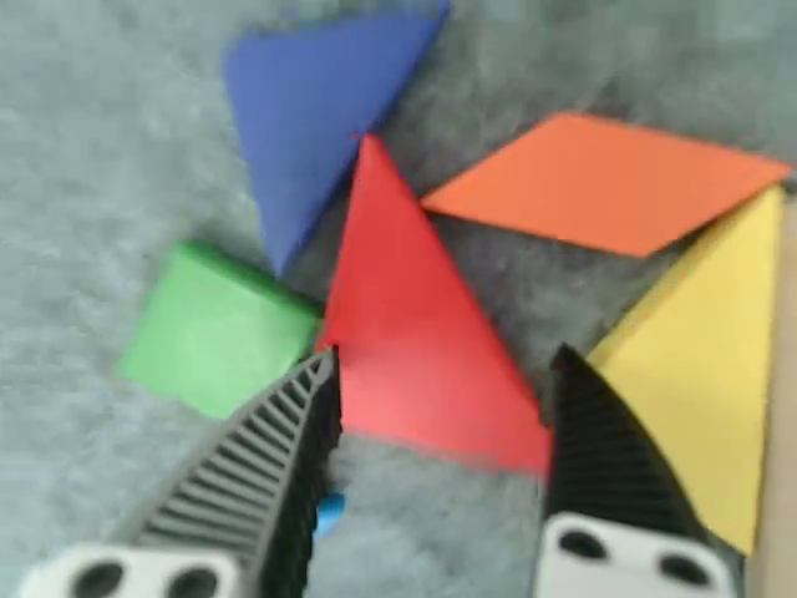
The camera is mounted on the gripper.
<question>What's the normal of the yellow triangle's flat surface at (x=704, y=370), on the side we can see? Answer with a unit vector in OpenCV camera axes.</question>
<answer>x=0.04, y=0.39, z=-0.92</answer>
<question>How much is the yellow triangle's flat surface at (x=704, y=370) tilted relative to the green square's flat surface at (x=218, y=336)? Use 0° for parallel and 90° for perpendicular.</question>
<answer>10°</answer>
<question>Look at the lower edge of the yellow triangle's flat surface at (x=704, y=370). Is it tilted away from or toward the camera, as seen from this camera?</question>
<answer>Away</answer>
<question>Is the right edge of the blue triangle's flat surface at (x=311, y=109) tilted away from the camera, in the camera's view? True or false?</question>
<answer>False</answer>
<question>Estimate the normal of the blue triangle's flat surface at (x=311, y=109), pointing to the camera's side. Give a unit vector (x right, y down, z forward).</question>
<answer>x=-0.07, y=0.24, z=-0.97</answer>
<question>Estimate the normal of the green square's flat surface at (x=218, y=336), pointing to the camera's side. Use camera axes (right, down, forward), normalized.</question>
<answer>x=-0.06, y=0.26, z=-0.96</answer>
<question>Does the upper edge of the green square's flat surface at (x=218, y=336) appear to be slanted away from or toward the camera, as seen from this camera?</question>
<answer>Toward</answer>
